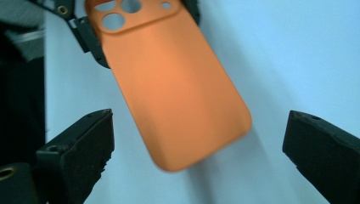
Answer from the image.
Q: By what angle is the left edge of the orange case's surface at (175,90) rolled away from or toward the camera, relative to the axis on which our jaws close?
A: Toward by 4°.
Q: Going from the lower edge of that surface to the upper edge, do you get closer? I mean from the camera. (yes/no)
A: No.
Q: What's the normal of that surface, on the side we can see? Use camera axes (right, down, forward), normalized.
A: (0.08, -0.31, -0.95)
